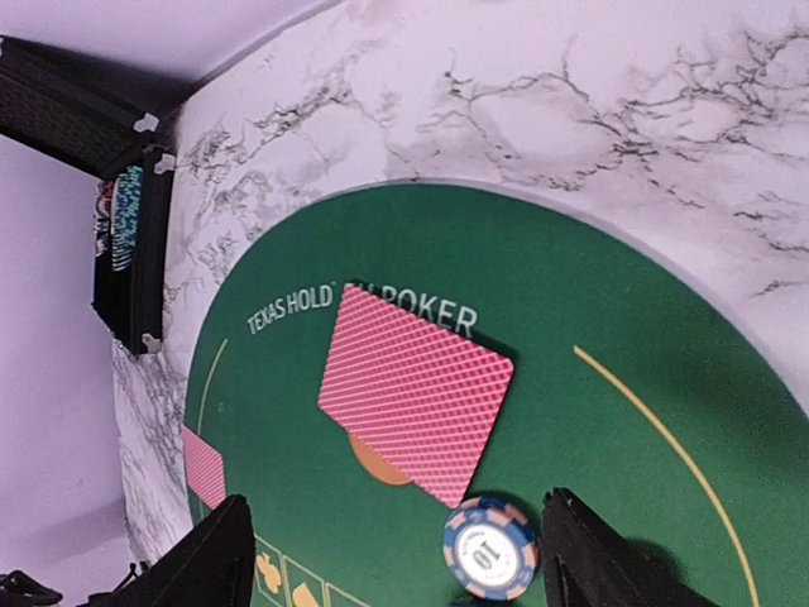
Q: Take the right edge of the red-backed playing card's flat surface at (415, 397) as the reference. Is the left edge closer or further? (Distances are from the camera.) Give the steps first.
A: Normal (right, down, forward): (-0.65, -0.02, -0.76)
Result: further
